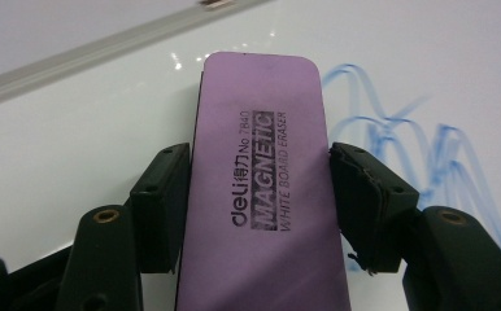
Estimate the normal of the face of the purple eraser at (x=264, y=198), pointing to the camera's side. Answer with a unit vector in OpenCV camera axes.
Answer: [0.12, -0.42, -0.90]
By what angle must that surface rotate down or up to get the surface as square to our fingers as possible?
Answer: Turn it down by 43 degrees.
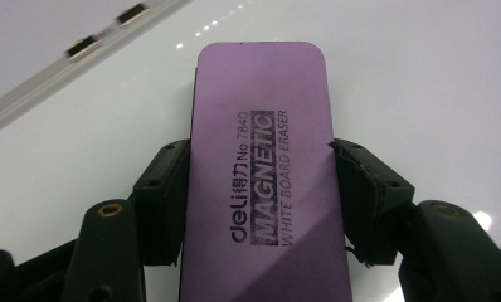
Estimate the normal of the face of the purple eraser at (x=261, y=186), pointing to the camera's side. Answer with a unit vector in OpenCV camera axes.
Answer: [0.02, -0.34, -0.94]
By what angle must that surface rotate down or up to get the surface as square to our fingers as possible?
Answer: Turn it down by 38 degrees.
